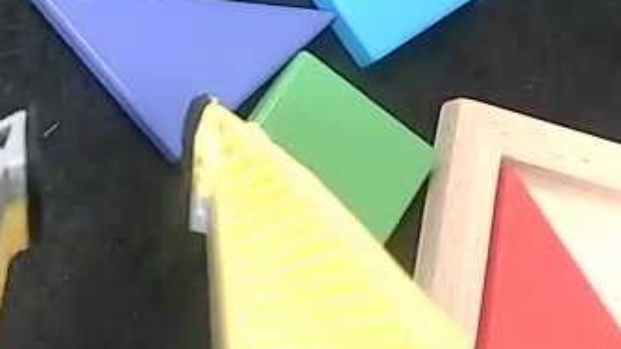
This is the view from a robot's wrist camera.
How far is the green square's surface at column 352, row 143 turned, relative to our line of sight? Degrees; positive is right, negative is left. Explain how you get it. Normal (right, down, forward): x=0.40, y=-0.09, z=-0.91
Result: 26
